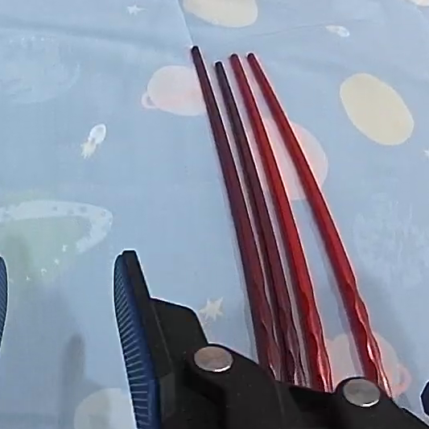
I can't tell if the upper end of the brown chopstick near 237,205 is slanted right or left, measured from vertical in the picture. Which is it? Left.
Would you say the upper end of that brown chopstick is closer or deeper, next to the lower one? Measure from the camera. Deeper.
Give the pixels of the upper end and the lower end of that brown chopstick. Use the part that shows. 193,46 and 270,367
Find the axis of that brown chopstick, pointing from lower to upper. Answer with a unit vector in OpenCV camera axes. [-0.20, -0.87, 0.45]
